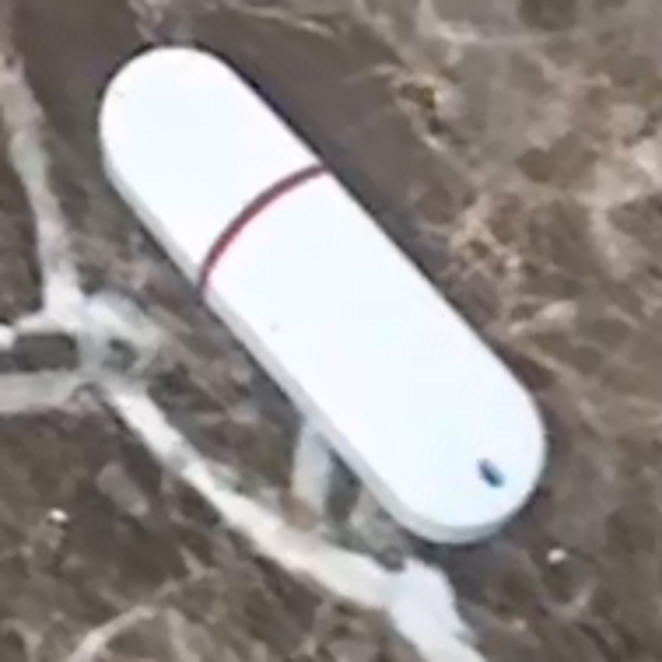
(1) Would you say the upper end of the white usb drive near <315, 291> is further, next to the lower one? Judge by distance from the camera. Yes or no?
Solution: Yes
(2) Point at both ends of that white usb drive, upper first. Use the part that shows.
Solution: <124, 67> and <511, 518>
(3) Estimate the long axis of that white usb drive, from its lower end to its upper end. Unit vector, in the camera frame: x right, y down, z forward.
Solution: x=-0.66, y=-0.72, z=0.21
